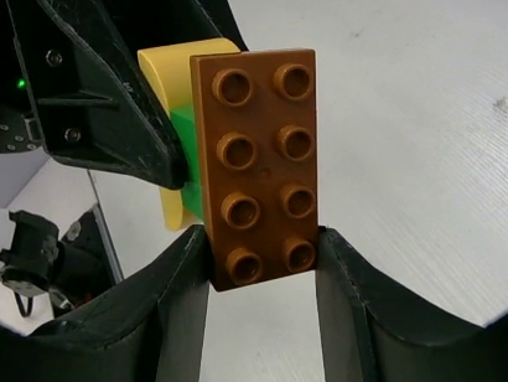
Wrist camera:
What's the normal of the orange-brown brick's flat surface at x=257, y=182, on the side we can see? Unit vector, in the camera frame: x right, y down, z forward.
[0.21, 0.16, -0.96]
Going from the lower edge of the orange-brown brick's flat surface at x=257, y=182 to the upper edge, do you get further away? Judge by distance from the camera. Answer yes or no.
No.
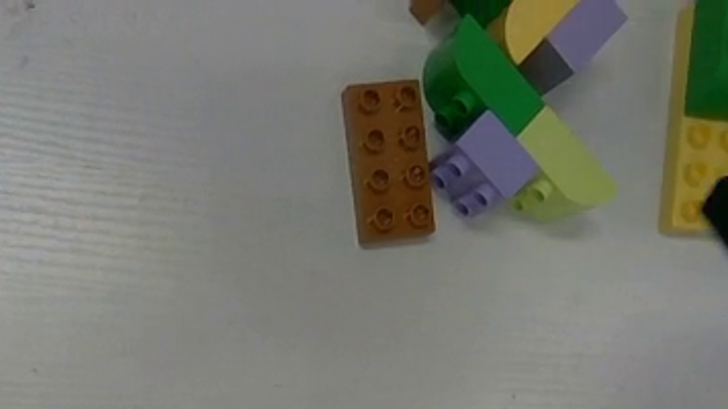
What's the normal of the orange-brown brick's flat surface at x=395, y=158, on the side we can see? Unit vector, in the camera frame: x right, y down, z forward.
[0.28, -0.22, -0.93]
